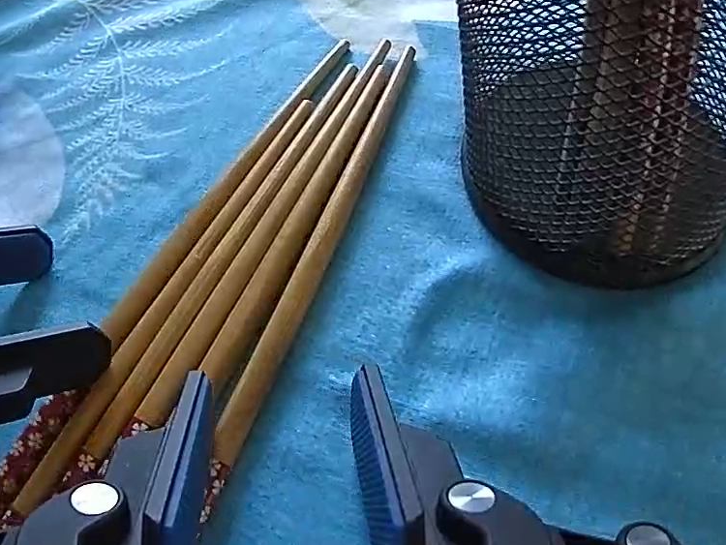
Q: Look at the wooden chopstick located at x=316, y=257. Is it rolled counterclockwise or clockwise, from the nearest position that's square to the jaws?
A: Clockwise
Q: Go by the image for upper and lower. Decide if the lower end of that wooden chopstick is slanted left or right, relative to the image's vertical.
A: Left
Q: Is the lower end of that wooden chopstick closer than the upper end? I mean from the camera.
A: Yes
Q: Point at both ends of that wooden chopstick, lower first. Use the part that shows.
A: x=216, y=463 and x=413, y=49
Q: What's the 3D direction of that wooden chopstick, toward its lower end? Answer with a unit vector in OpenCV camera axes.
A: [-0.34, 0.81, -0.47]
